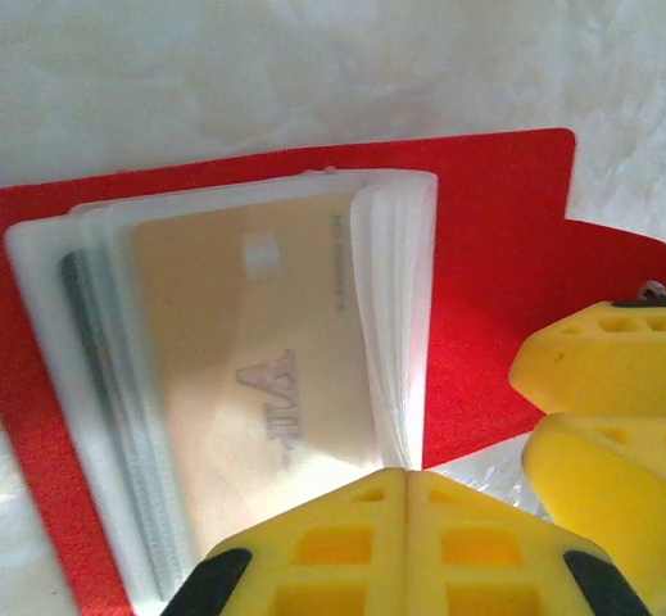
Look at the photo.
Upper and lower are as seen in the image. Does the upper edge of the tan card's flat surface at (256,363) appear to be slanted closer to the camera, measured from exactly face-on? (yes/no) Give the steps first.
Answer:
Normal (right, down, forward): (0.59, 0.25, -0.76)
Result: yes
